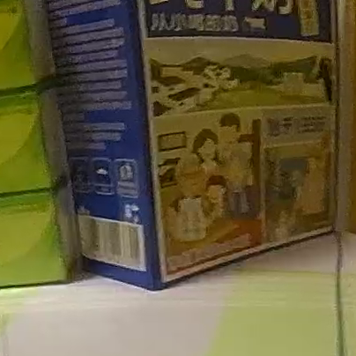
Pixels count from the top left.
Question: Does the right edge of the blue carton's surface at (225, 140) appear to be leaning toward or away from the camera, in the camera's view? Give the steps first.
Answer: Normal (right, down, forward): (0.69, 0.09, -0.72)
Result: away from the camera

